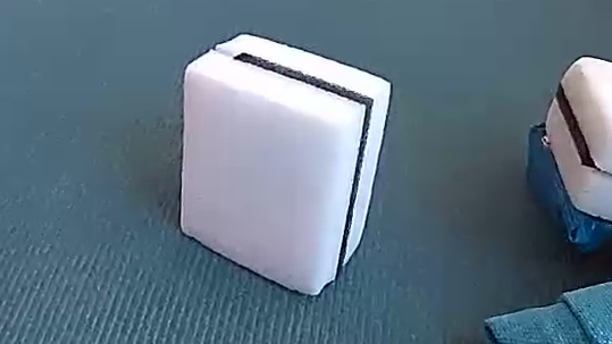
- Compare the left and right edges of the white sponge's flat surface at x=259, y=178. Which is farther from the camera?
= the left edge
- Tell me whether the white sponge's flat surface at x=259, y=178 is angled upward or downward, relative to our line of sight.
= downward
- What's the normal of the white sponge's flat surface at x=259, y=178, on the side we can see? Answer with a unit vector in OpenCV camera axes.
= x=-0.47, y=0.43, z=-0.77
